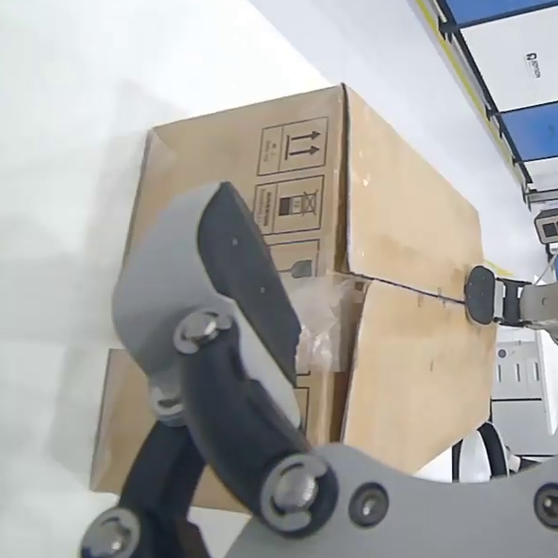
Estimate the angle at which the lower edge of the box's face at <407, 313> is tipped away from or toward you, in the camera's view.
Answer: toward me by 6 degrees
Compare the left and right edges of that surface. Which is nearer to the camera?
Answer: the left edge
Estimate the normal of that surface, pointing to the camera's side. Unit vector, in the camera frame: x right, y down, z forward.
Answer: x=0.78, y=-0.05, z=-0.63
